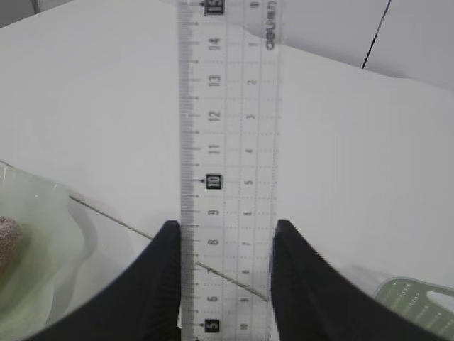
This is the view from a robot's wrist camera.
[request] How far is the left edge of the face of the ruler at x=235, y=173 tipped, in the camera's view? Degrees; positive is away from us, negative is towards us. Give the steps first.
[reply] Normal (right, down, forward): [0.01, 0.22, -0.98]
Result: -2
